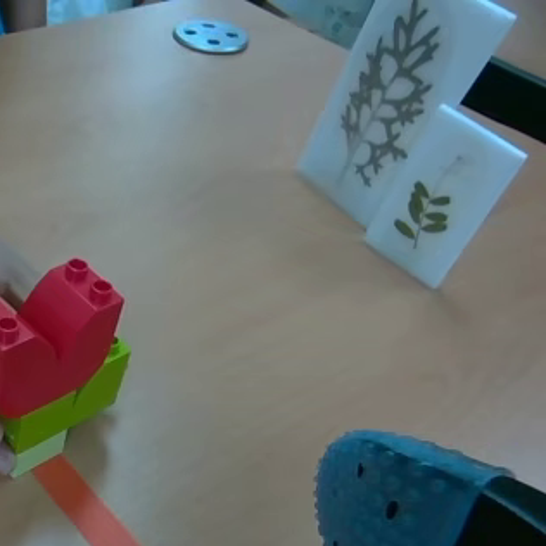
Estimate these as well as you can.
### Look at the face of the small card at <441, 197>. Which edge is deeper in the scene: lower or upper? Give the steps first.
Normal (right, down, forward): [-0.57, 0.22, -0.79]
Result: the lower edge

